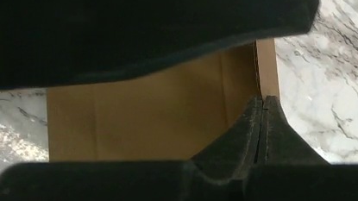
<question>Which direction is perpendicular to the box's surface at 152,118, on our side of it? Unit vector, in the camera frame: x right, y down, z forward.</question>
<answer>x=0.07, y=-0.02, z=-1.00</answer>
